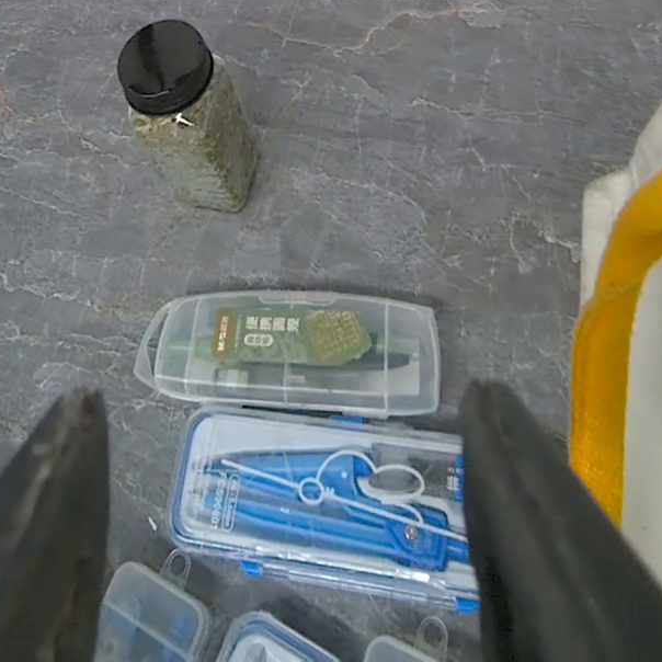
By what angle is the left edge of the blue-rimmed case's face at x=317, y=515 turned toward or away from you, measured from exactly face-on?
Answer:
away by 8 degrees
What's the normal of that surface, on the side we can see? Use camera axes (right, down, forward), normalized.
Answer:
[-0.12, -0.31, -0.94]
